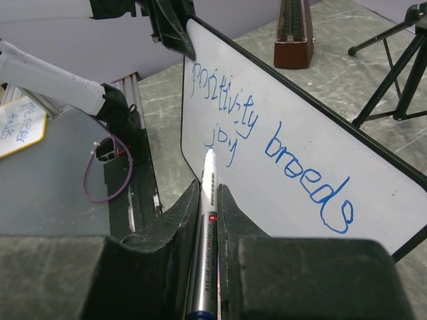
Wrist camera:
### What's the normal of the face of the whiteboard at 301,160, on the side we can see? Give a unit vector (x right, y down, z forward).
[-0.86, 0.22, -0.45]

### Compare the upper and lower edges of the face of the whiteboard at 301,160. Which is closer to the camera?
Upper

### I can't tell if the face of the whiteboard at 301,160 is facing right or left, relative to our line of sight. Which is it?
Left

